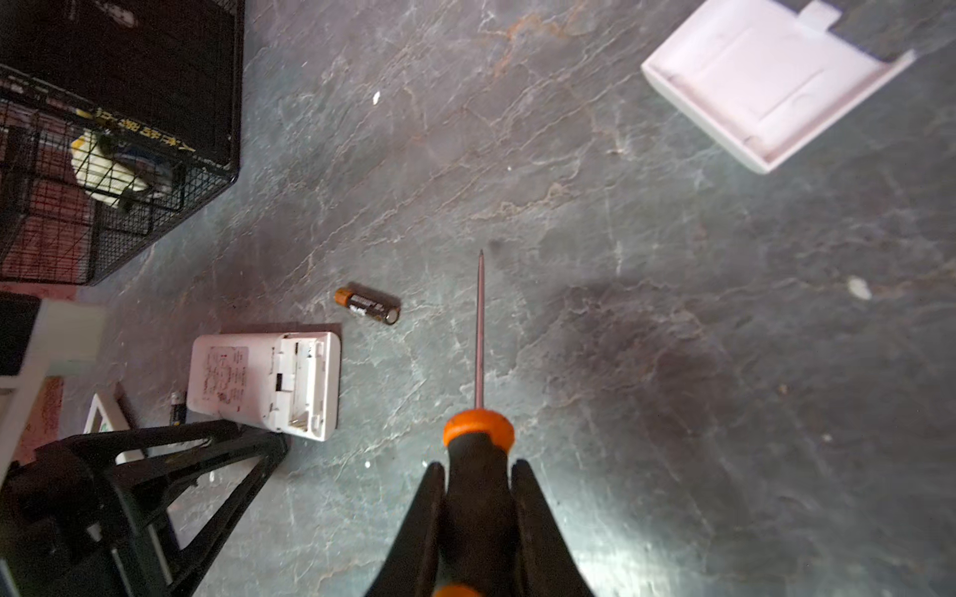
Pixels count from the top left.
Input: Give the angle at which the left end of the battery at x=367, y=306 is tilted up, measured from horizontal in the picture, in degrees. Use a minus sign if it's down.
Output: 21
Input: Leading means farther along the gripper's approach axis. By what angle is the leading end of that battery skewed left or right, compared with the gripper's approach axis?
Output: 56° left
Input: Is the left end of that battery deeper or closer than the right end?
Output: deeper
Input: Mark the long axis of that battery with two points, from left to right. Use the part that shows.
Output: x=334, y=293 and x=398, y=318
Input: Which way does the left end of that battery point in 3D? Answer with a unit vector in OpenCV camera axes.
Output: [-0.84, -0.24, 0.48]
